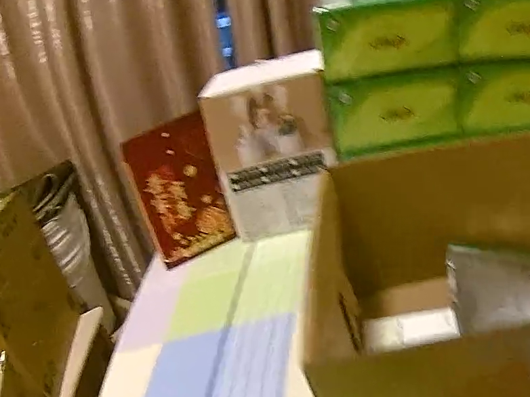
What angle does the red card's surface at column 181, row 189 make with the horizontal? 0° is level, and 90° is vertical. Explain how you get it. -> Normal (right, down, forward): (0.20, 0.39, -0.90)
Up: (-0.30, -0.86, -0.40)
Result: 88°
